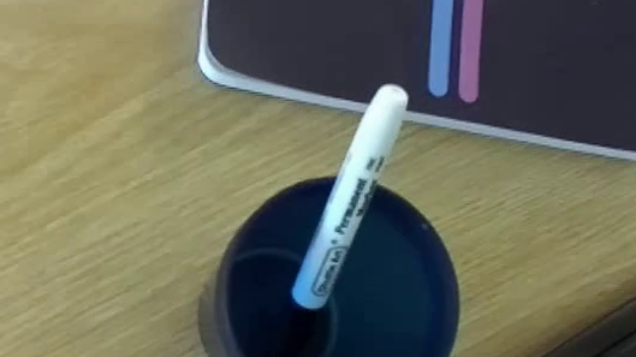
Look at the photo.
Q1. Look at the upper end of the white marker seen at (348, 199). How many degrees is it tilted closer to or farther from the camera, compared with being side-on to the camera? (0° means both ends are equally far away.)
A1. 37° closer

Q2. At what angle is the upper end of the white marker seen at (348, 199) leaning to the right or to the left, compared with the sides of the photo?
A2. 23° right

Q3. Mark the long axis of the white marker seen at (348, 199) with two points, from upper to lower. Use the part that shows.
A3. (397, 85) and (302, 308)

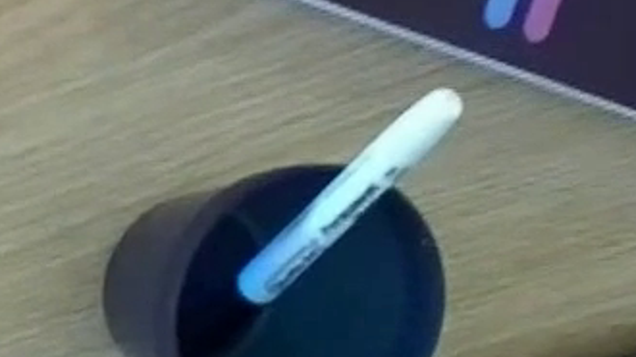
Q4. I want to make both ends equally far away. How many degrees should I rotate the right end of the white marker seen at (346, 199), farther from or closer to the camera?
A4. Turn it 44° farther from the camera

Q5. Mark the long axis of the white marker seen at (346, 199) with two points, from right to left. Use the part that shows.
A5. (456, 94) and (244, 297)

